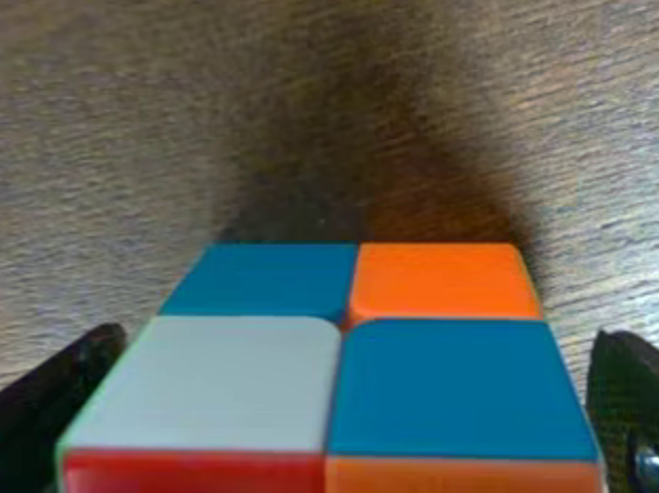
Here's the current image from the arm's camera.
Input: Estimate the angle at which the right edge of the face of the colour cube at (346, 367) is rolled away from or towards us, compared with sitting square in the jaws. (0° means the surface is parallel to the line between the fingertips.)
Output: 1 degree towards.
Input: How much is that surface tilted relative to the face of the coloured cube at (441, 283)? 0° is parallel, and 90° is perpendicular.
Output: 3 degrees.
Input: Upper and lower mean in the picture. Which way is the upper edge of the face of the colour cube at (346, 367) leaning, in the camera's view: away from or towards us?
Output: Away.
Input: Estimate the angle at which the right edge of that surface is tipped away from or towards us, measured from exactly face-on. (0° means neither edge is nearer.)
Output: 3 degrees towards.
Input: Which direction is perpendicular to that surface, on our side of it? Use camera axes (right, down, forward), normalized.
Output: x=-0.03, y=-0.91, z=-0.41
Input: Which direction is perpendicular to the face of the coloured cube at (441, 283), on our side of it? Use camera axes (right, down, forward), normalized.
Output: x=-0.01, y=-0.93, z=-0.36
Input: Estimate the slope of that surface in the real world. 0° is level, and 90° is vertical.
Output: 89 degrees.
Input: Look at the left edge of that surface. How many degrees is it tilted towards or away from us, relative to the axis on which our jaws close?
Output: 0 degrees.
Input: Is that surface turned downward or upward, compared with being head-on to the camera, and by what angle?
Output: 66 degrees up.
